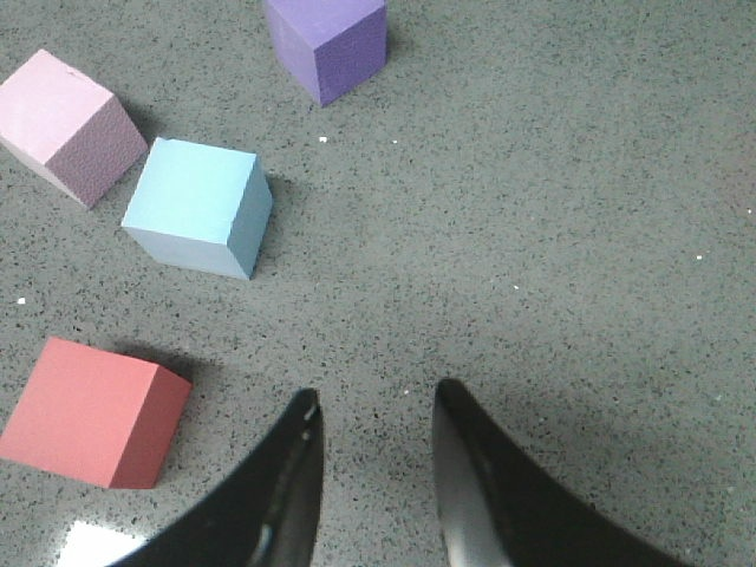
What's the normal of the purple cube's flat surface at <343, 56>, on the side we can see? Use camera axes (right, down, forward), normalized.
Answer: (0.63, 0.73, -0.26)
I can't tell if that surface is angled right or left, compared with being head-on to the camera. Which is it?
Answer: right
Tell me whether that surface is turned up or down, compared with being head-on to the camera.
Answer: down
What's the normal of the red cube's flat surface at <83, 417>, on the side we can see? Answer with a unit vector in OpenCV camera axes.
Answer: (0.00, -0.33, -0.94)
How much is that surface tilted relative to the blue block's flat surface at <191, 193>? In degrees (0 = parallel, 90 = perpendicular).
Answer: 1°
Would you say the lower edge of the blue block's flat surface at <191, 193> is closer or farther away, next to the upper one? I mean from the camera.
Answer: closer
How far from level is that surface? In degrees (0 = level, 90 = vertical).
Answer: 1°
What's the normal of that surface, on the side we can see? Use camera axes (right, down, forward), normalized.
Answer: (0.01, -0.32, -0.95)
